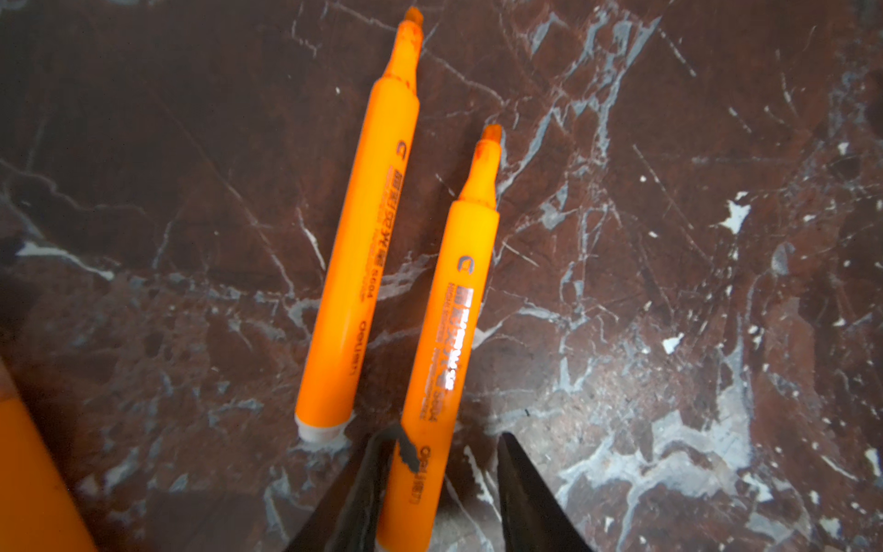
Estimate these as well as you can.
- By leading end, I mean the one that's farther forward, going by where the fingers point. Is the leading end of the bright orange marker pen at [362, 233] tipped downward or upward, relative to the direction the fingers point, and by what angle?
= 61° up
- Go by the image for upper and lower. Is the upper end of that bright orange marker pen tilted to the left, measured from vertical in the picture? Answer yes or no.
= no
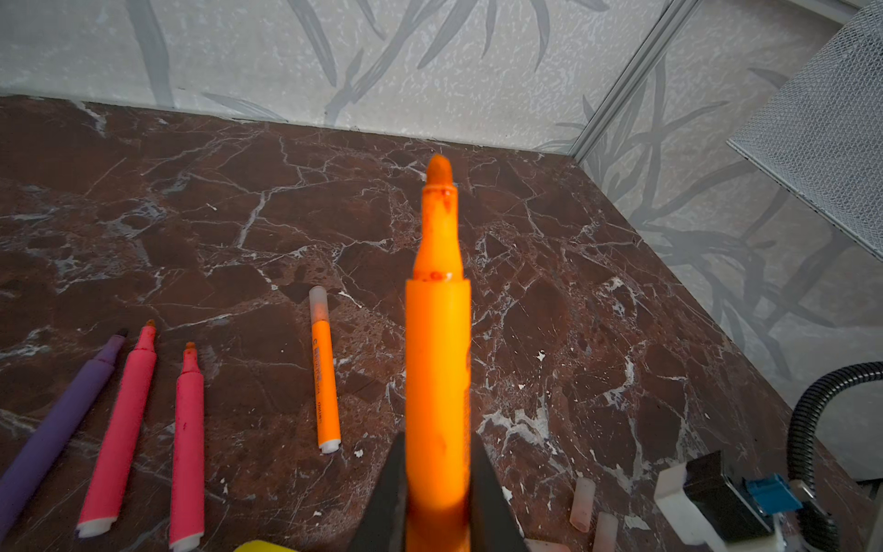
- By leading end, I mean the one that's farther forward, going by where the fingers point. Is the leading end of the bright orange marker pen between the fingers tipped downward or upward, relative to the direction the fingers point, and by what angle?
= 61° up
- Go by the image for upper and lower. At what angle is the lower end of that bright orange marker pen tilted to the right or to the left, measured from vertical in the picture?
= 1° left
